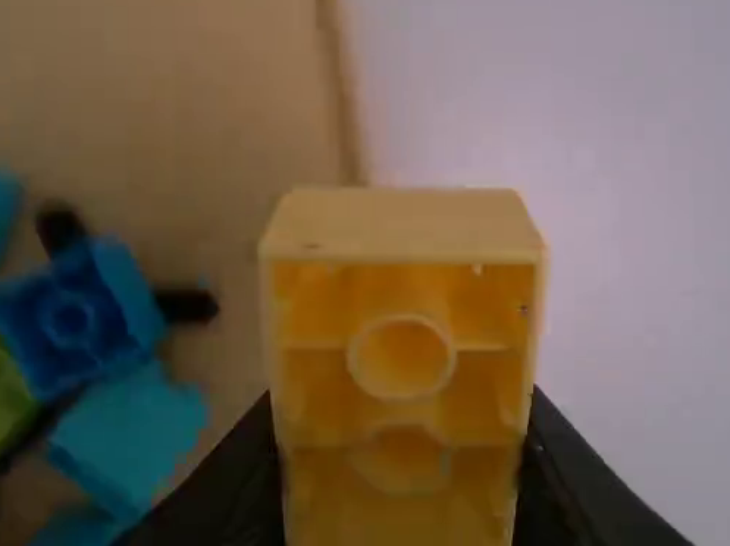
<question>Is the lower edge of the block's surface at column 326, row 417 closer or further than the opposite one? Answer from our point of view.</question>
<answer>further</answer>
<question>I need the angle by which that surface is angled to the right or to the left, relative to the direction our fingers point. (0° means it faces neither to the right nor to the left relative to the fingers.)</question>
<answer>to the right by 1°</answer>
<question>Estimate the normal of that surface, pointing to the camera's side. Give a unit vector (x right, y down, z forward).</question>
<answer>[-0.04, 0.39, -0.92]</answer>
